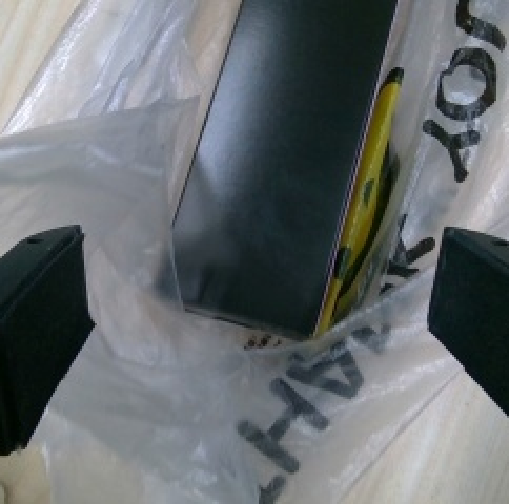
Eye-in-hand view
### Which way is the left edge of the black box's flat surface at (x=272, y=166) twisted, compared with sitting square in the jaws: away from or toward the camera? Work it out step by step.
Normal (right, down, forward): [-0.10, -0.16, -0.98]
Line between the fingertips: [1.00, 0.00, 0.06]
Result: away from the camera

